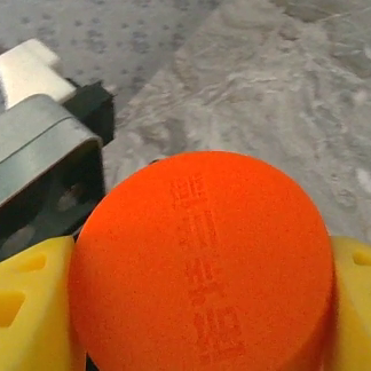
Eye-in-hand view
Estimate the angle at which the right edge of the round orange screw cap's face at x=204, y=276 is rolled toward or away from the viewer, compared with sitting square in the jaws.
toward the viewer by 4 degrees
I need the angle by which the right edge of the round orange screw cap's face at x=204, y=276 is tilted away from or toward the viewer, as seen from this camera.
toward the viewer by 4 degrees
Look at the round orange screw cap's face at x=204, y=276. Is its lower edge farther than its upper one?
nope
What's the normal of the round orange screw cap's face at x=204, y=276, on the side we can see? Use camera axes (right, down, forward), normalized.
[-0.10, -0.47, -0.88]
